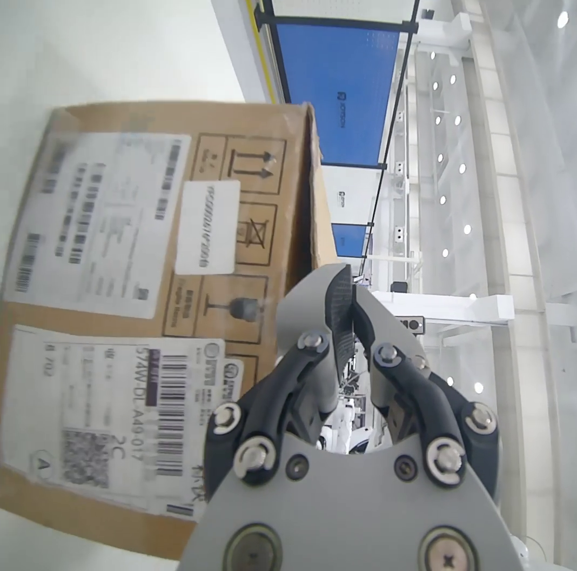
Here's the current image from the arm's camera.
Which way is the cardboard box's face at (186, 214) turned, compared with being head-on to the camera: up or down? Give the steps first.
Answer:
Normal (right, down, forward): [-0.21, -0.14, -0.97]
Result: Up.
